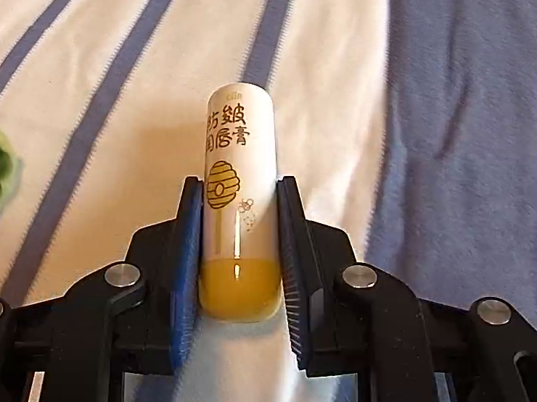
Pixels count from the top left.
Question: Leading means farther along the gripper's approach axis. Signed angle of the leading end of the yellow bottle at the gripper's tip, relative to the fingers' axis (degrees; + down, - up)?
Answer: -40

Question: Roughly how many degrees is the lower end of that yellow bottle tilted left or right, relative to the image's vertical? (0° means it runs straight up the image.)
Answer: 0 degrees.

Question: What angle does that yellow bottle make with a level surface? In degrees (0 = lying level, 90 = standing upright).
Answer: 3 degrees.

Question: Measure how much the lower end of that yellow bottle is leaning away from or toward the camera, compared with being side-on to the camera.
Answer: 21 degrees toward.

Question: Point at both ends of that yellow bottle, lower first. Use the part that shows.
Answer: (238, 321) and (239, 83)

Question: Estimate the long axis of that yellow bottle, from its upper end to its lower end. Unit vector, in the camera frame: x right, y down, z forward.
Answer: (0.03, 0.94, -0.34)

